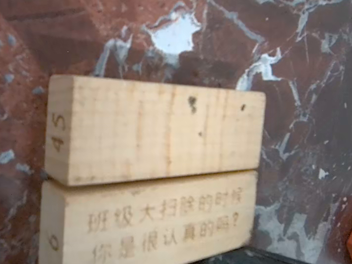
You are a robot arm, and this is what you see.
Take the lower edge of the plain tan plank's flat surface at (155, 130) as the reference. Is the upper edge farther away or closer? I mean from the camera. Closer
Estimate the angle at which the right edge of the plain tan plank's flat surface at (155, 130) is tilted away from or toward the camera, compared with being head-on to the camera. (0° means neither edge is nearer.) Away from the camera by 43 degrees
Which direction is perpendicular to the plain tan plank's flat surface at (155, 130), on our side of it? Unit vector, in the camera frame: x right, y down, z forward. x=0.71, y=0.13, z=-0.69
